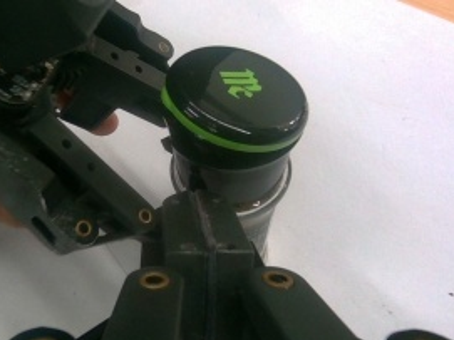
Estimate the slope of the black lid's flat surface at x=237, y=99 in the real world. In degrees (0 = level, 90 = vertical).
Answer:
9°
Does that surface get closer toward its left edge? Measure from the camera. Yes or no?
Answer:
yes
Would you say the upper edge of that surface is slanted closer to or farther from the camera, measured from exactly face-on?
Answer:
farther
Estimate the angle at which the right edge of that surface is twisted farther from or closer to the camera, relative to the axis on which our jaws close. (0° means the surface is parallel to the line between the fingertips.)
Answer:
2° farther
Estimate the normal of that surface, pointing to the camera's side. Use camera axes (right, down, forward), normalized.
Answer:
(0.19, -0.61, -0.77)
